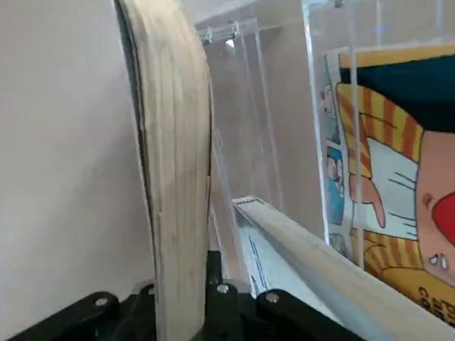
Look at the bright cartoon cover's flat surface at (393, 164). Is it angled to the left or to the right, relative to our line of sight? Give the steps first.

Normal (right, down, forward): x=-0.91, y=0.30, z=-0.29
Result: To the left

